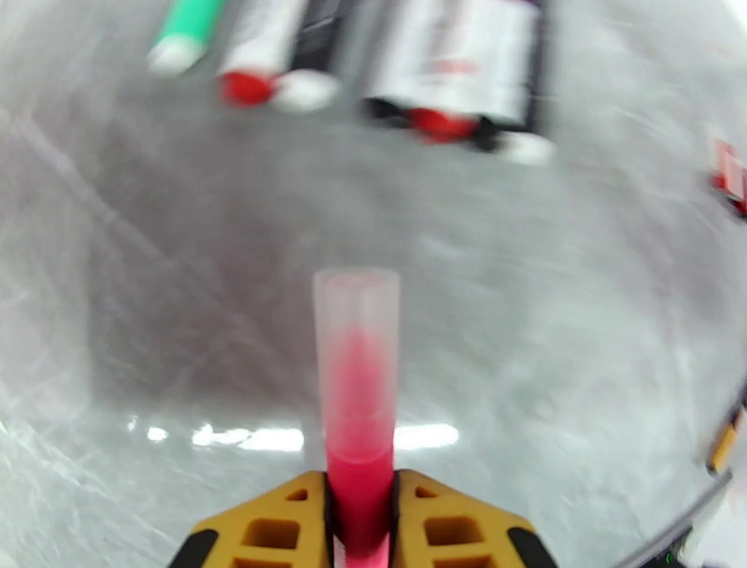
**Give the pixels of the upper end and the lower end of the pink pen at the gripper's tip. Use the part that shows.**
column 356, row 269 and column 364, row 566

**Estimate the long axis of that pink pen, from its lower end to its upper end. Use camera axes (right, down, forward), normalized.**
x=-0.01, y=-0.98, z=-0.19

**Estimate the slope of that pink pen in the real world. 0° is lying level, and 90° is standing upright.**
2°

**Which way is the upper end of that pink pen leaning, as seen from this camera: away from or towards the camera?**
Towards

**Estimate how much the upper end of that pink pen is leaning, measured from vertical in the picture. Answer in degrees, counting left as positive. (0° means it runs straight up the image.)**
2

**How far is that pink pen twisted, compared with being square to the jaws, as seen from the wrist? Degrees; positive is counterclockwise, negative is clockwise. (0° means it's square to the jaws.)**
1

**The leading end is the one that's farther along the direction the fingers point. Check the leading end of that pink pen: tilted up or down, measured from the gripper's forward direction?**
Up

